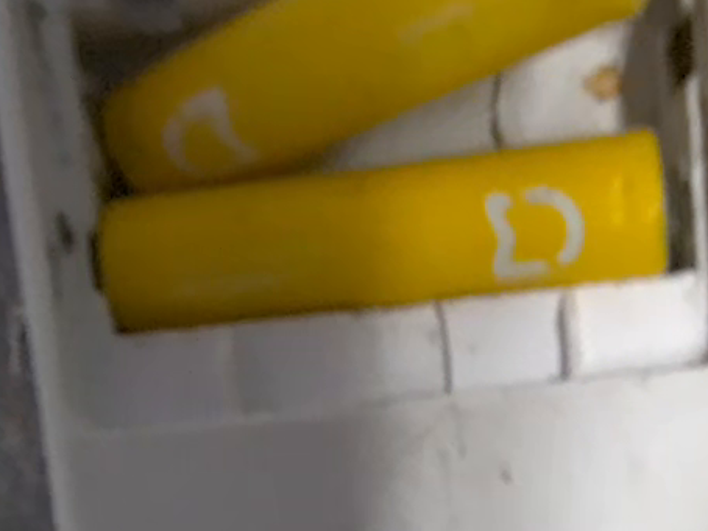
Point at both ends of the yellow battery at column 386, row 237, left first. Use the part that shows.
column 98, row 271 and column 666, row 204
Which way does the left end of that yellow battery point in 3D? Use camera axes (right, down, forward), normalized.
x=-0.98, y=0.12, z=0.15
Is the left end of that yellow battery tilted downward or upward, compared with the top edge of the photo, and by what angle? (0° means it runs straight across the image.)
down by 7°
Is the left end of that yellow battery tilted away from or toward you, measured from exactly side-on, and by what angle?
away by 7°
